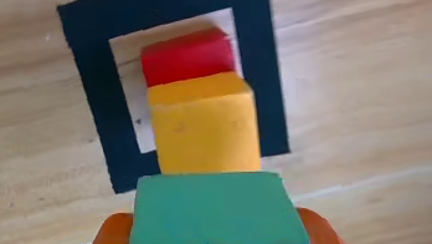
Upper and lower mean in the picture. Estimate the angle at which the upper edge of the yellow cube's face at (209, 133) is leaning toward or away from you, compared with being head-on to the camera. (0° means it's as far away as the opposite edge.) toward me by 19°
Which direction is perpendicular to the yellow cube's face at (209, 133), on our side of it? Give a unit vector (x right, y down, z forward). (0.14, 0.29, -0.94)
